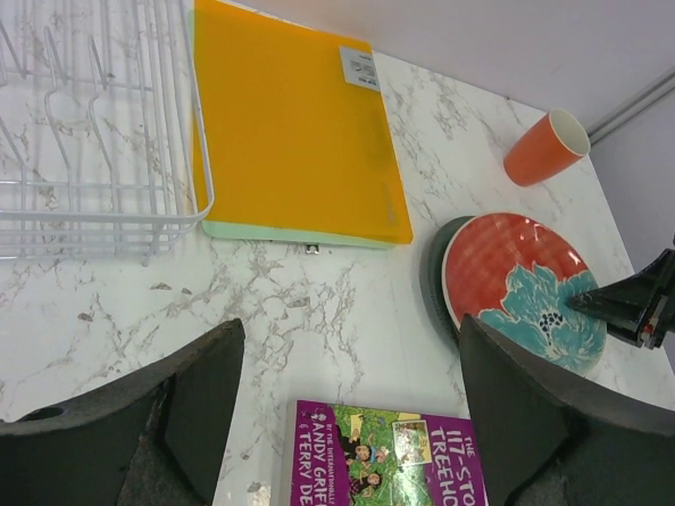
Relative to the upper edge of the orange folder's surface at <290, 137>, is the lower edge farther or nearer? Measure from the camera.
Nearer.
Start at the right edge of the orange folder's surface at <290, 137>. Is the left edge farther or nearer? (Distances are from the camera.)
Nearer.
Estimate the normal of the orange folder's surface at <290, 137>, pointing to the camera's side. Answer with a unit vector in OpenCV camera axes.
(0.37, -0.45, -0.82)
